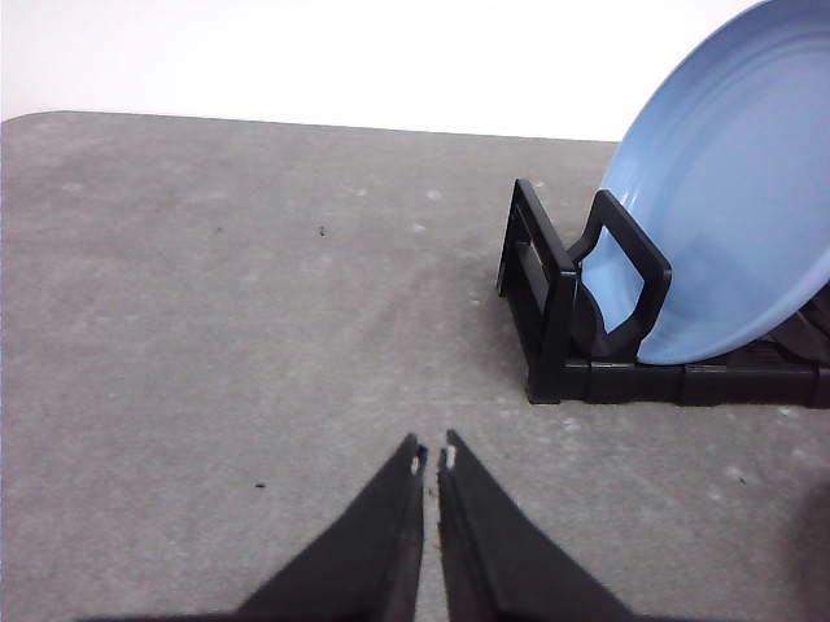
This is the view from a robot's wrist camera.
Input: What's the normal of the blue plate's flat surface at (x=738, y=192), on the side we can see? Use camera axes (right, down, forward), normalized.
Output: (-0.93, -0.30, -0.22)
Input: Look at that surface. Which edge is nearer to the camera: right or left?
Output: the right edge
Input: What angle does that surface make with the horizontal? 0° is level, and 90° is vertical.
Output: 72 degrees
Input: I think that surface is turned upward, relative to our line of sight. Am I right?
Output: yes
